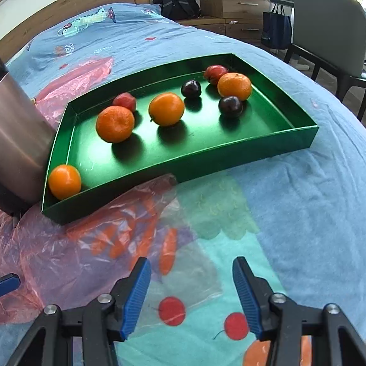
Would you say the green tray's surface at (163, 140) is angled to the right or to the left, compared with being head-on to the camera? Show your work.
Normal (right, down, forward): x=-0.15, y=-0.53, z=-0.83
Result: To the left
